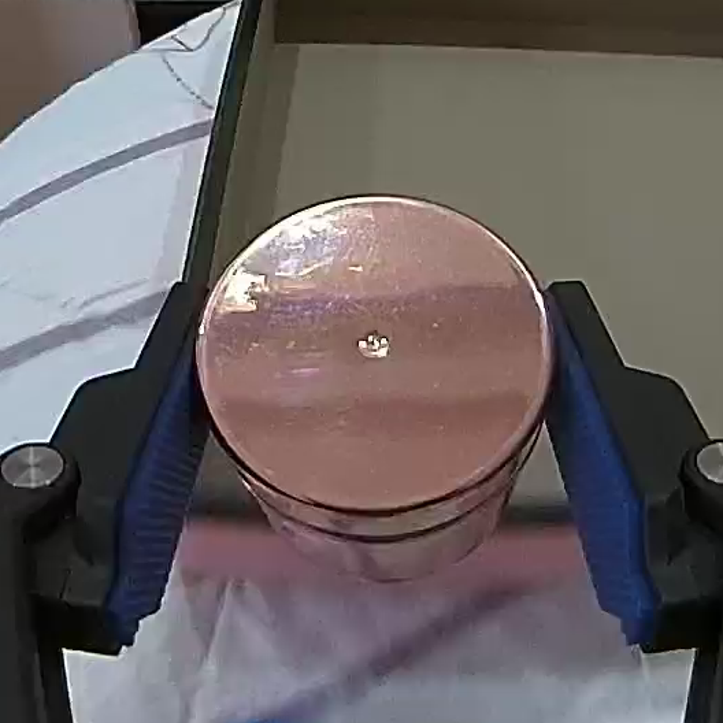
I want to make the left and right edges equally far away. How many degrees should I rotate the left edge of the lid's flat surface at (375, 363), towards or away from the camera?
Turn it towards the camera by 4°.
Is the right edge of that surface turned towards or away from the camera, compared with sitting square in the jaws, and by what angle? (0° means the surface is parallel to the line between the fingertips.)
Towards the camera by 5°.
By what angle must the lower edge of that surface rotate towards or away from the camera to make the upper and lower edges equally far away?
Turn it away from the camera by 19°.
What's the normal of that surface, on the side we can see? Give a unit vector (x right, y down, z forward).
x=-0.08, y=-0.32, z=-0.94
